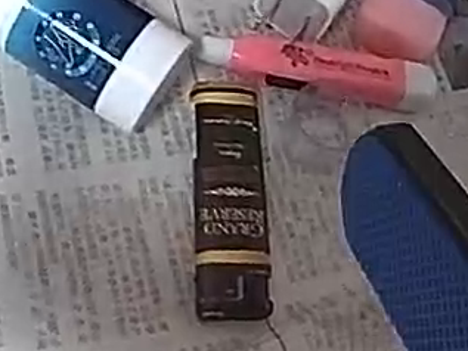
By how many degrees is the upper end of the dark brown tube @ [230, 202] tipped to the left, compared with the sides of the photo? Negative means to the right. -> 2
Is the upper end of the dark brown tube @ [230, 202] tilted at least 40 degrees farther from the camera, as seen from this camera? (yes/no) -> no
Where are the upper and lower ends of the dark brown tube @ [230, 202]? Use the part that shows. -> [225, 81] and [233, 323]
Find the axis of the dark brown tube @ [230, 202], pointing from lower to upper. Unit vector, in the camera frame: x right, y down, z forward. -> (-0.06, -0.91, 0.41)
